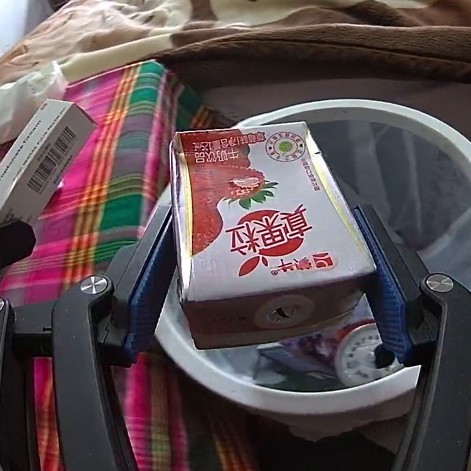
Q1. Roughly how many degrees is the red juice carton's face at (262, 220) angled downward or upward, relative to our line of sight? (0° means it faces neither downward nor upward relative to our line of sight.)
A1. 38 degrees up.

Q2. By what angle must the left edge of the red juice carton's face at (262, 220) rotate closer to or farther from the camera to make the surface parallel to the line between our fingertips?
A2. Turn it 2 degrees closer to the camera.

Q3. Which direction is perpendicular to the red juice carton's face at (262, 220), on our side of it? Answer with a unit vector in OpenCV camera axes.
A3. x=-0.08, y=-0.59, z=-0.80

